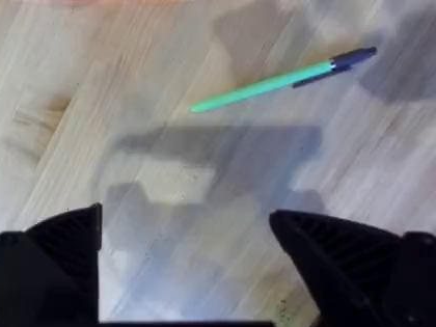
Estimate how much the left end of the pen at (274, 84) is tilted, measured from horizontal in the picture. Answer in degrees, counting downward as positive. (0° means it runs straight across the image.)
17
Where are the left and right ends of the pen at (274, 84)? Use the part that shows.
(190, 109) and (377, 53)
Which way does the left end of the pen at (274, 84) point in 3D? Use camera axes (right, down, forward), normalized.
[-0.97, 0.25, -0.06]
